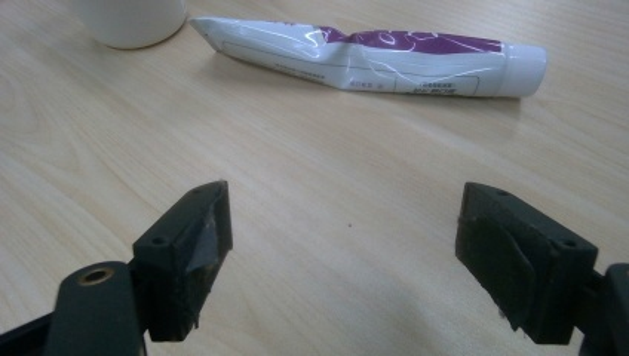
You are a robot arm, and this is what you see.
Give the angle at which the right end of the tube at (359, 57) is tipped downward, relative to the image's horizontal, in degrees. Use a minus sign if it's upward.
7
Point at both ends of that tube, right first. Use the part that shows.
(541, 80) and (191, 37)
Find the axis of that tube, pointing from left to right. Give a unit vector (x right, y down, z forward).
(0.98, 0.16, -0.10)
